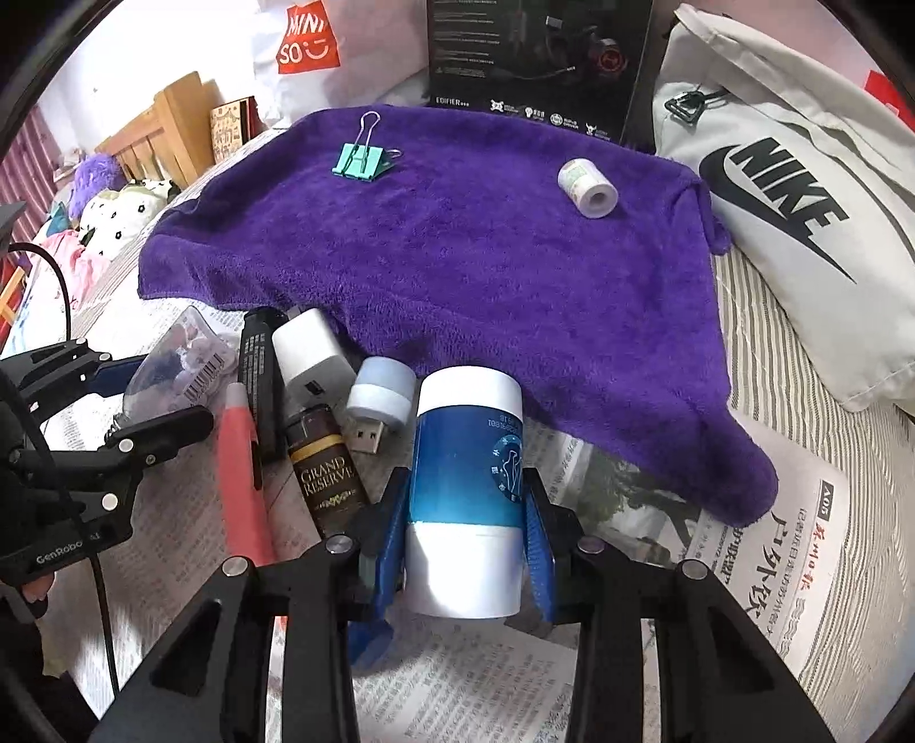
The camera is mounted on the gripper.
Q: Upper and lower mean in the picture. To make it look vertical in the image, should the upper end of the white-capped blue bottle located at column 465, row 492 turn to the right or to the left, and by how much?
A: Turn it 3° left
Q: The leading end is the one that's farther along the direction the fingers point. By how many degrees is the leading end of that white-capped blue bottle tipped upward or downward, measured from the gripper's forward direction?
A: 49° up
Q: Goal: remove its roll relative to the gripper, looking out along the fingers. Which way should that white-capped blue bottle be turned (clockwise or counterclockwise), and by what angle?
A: Turn it 4° CCW
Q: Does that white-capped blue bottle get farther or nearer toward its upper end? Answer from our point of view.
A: Farther
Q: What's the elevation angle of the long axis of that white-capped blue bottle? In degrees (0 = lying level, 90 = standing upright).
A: 0°
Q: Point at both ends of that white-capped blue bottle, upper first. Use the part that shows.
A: column 471, row 366 and column 459, row 617
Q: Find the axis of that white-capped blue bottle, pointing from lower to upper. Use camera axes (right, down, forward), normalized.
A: [0.06, -0.87, 0.49]
